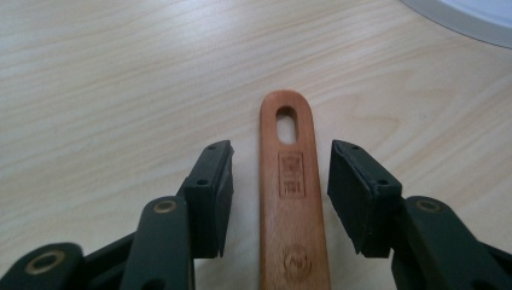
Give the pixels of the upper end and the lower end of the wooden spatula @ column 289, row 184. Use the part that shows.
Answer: column 285, row 90 and column 294, row 289
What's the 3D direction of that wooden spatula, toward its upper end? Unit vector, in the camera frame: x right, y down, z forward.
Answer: x=0.01, y=-0.89, z=0.46
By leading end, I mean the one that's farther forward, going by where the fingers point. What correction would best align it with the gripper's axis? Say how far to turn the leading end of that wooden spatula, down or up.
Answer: turn it 44 deg down
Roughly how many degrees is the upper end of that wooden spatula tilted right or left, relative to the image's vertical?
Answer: 3 deg left
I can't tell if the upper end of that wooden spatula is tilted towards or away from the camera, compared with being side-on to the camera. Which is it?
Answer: away
